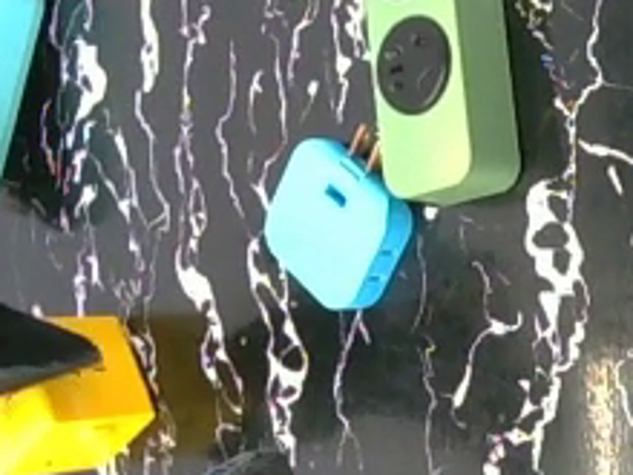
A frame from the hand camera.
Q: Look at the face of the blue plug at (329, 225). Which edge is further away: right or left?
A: The left edge
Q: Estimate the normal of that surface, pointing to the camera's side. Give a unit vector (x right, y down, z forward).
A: (-0.73, -0.05, -0.68)
